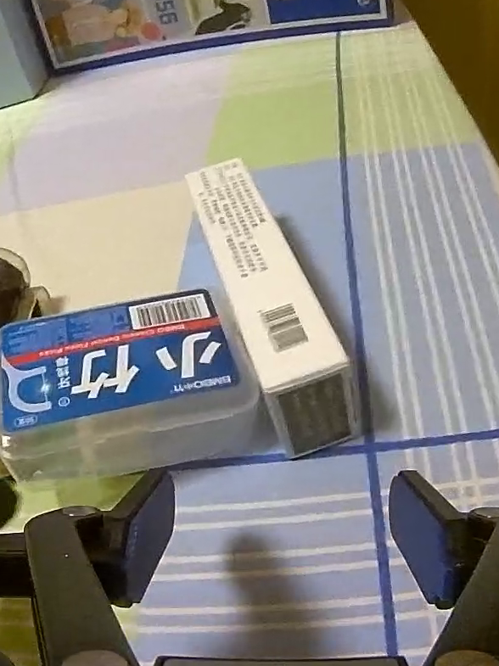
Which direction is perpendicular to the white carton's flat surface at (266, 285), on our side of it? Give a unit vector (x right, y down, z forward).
(-0.21, -0.65, -0.73)
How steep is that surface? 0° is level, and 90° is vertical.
2°
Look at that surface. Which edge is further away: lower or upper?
upper
